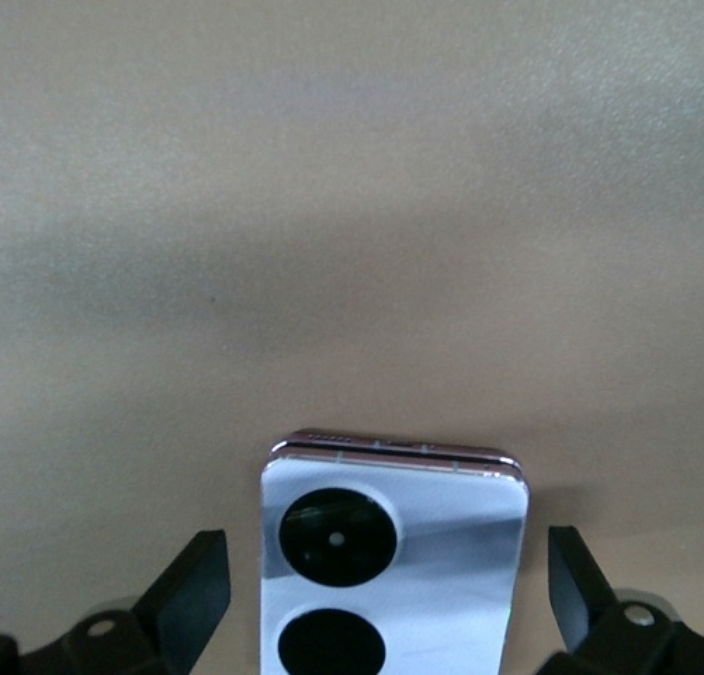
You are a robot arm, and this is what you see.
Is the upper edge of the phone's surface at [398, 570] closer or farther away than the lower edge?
Closer.

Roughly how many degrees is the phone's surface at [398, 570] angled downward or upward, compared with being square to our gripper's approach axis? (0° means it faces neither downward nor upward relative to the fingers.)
Down by 10°.

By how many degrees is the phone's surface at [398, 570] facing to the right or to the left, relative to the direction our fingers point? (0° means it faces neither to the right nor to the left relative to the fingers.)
Right by 3°.

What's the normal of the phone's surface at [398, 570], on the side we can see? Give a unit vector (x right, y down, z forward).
[-0.06, 0.28, -0.96]

